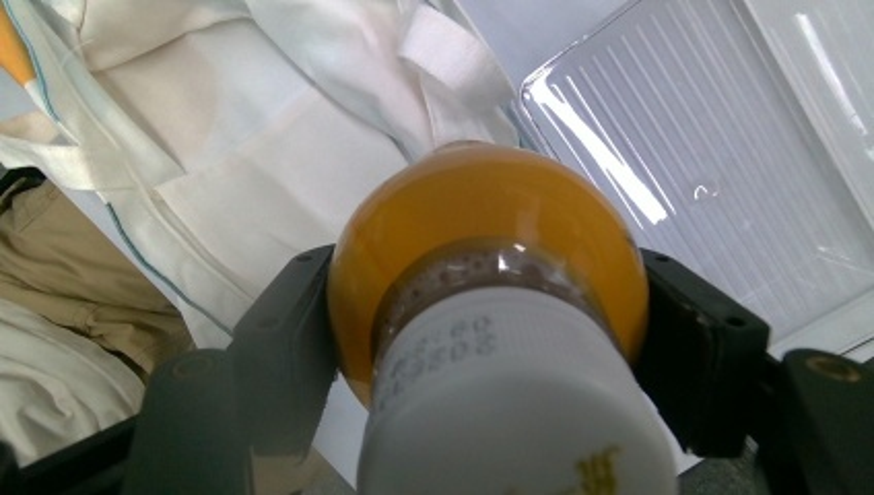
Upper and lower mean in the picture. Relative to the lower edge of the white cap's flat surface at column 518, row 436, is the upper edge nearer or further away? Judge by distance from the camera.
Nearer.
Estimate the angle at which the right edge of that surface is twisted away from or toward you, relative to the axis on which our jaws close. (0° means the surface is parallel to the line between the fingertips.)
Toward me by 2 degrees.
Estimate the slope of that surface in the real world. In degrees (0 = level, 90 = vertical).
8 degrees.
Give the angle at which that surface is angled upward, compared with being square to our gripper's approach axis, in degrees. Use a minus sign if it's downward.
12
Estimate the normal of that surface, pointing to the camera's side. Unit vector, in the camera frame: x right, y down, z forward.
(-0.03, 0.10, -0.99)
